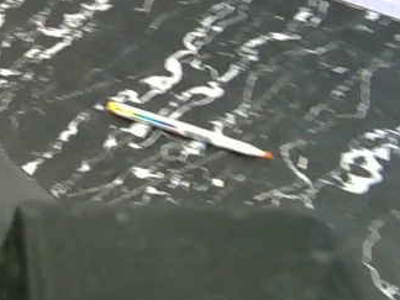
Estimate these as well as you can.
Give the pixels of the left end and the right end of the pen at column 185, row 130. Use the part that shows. column 107, row 105 and column 272, row 156
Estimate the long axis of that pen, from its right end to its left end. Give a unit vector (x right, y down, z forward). x=-0.94, y=-0.30, z=0.18
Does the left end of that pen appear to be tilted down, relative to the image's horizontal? Nope
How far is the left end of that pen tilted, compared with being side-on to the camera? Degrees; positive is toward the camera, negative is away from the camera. -12
